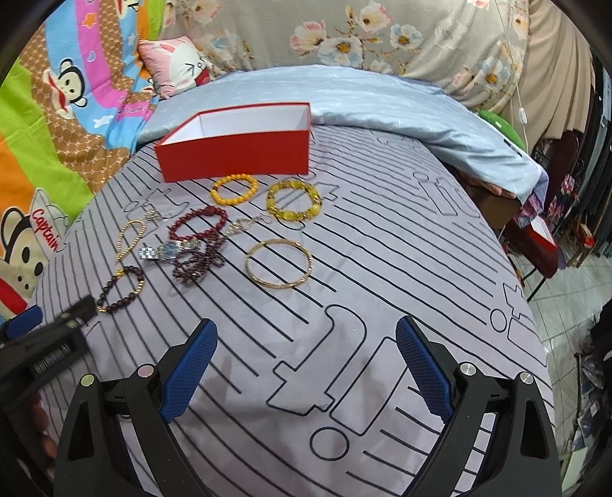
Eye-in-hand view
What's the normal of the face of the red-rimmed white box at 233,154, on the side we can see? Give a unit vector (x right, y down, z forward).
x=-0.02, y=0.75, z=-0.66
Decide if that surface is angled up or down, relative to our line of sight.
Down.
